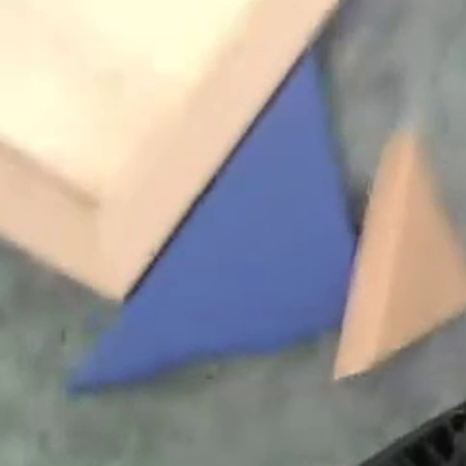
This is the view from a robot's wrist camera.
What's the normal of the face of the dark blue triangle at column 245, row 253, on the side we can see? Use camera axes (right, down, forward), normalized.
x=0.07, y=-0.15, z=-0.99
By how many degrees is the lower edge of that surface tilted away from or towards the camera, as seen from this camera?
7 degrees towards the camera.
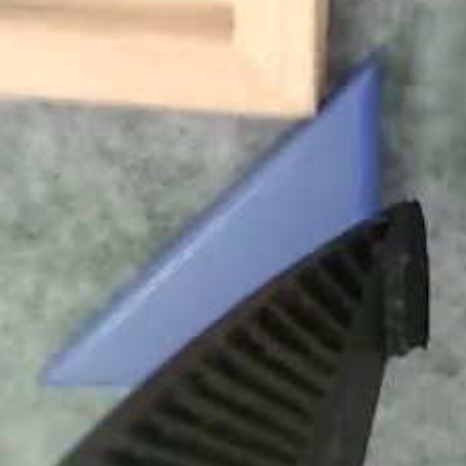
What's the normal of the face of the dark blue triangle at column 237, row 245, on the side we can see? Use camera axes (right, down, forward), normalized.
x=-0.30, y=0.44, z=-0.85
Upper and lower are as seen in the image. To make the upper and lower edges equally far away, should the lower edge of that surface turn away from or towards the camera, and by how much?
Turn it 28 degrees towards the camera.
